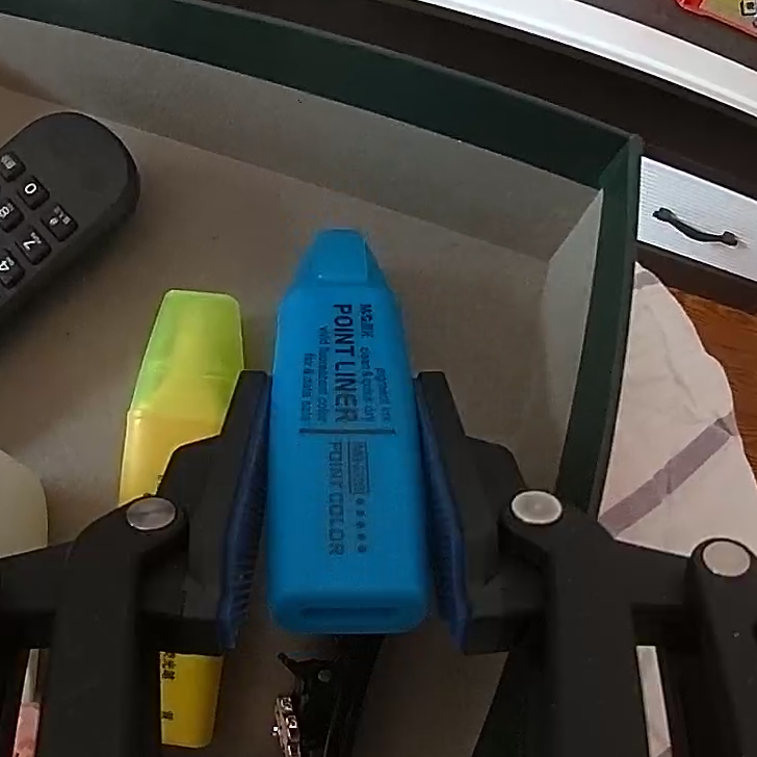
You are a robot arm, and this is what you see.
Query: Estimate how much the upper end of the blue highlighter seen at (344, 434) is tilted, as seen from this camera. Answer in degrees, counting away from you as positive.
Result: 40
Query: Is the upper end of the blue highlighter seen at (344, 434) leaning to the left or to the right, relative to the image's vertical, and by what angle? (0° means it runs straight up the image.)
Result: left by 3 degrees
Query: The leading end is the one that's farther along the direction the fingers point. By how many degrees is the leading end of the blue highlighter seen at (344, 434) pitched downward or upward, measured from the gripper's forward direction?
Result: up by 21 degrees
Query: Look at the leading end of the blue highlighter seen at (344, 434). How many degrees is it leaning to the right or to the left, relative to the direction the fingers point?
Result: left by 2 degrees
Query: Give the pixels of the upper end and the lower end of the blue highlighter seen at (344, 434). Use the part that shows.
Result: (332, 230) and (356, 636)
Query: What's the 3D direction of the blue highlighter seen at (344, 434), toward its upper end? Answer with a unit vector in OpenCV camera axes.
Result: (-0.09, -0.76, 0.65)
